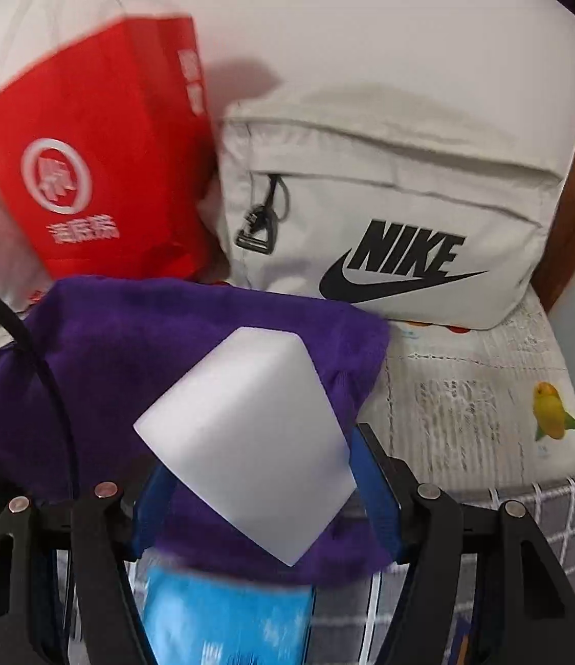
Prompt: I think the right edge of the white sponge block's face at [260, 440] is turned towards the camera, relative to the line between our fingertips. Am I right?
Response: No

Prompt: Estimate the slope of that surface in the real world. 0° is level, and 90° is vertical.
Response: 54 degrees

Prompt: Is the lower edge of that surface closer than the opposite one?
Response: No

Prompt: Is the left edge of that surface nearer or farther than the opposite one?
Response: Nearer

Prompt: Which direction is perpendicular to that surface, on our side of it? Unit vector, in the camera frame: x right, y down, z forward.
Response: (0.56, 0.09, -0.82)

